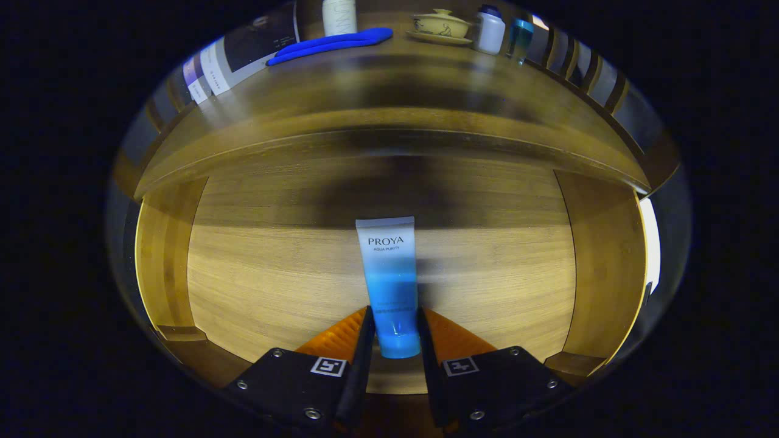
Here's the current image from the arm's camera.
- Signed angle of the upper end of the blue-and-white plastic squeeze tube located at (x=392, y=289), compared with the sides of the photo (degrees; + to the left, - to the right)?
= 4
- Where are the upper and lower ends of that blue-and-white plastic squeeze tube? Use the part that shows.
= (x=387, y=217) and (x=397, y=359)
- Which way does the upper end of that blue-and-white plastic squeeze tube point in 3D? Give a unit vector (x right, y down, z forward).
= [-0.05, -1.00, -0.01]
